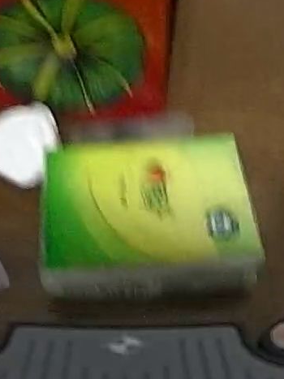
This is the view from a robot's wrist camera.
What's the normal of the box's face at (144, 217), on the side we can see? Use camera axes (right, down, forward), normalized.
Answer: [0.00, -0.53, -0.85]
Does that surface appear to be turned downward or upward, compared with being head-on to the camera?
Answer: Up.
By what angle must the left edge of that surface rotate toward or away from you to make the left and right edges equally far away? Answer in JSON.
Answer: {"turn": "none", "degrees": 0}
